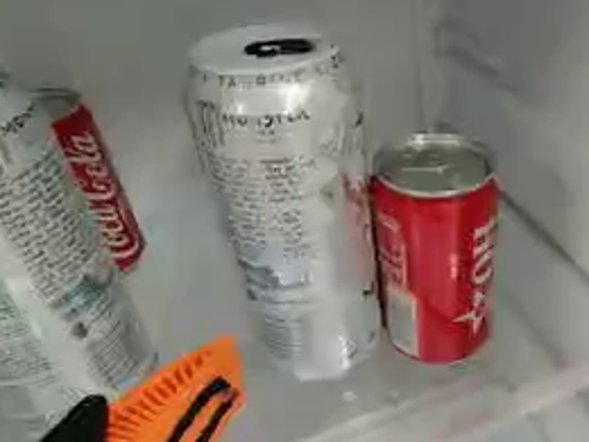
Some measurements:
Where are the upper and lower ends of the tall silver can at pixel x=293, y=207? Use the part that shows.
x=249, y=26 and x=335, y=376

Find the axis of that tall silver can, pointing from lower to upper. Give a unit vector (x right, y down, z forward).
x=-0.20, y=-0.85, z=-0.49

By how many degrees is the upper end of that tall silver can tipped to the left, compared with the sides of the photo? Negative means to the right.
14

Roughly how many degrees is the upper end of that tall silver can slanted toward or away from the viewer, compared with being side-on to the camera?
toward by 31°

